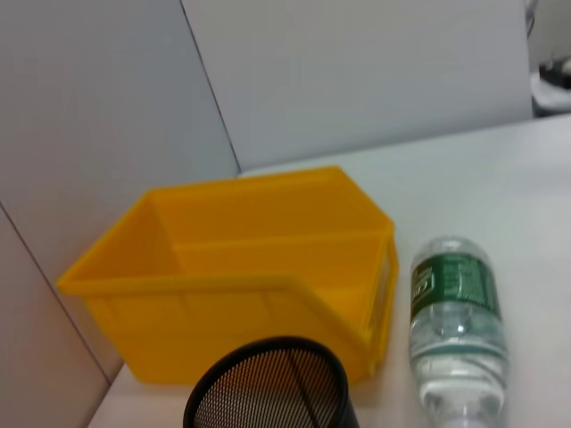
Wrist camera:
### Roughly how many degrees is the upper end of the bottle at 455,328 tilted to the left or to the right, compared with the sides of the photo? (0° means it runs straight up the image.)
7 deg left

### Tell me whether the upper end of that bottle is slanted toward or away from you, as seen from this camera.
away

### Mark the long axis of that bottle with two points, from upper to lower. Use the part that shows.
443,237 and 468,427

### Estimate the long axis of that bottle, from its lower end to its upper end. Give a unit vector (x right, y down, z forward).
(0.14, -0.64, 0.76)

